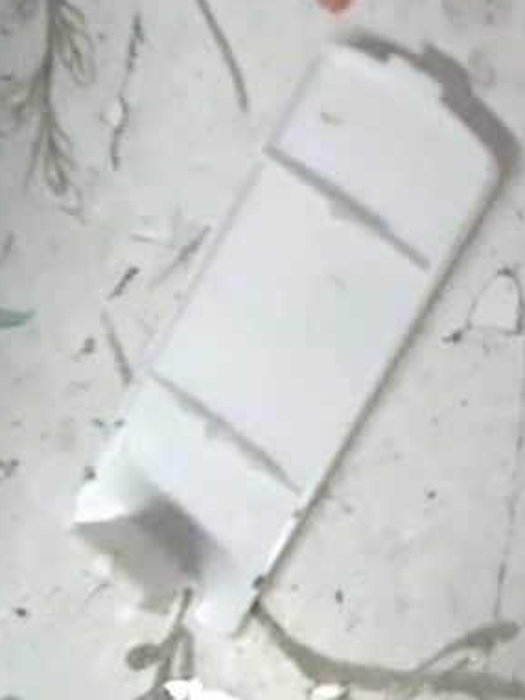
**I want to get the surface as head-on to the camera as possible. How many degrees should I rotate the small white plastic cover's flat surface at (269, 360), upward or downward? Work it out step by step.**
Normal (right, down, forward): (-0.47, -0.04, -0.88)
Result: turn it 2° downward

